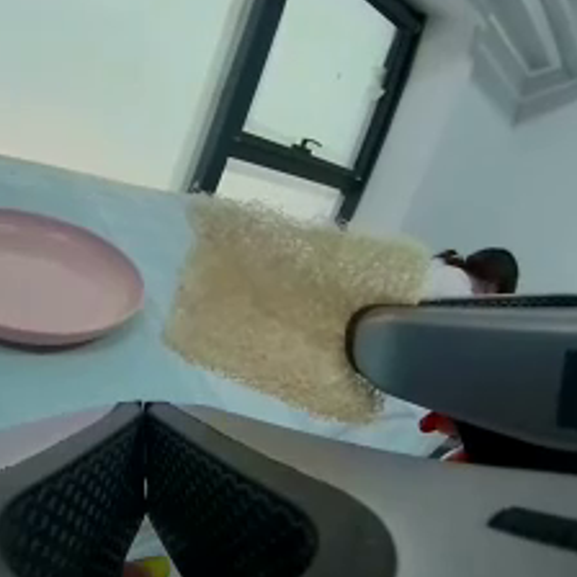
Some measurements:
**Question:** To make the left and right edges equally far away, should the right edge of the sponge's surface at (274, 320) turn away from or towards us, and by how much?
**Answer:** Turn it away from us by 8 degrees

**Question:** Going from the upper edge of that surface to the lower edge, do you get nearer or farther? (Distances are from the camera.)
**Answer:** Farther

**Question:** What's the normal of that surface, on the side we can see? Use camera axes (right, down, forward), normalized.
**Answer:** (-0.10, 0.26, -0.96)

